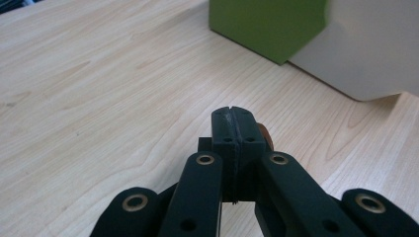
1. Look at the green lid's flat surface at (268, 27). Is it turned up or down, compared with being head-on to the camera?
Down.
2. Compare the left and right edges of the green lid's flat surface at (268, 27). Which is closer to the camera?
Right.
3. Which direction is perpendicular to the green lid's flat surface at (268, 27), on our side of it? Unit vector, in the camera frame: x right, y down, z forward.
(-0.65, 0.61, -0.46)
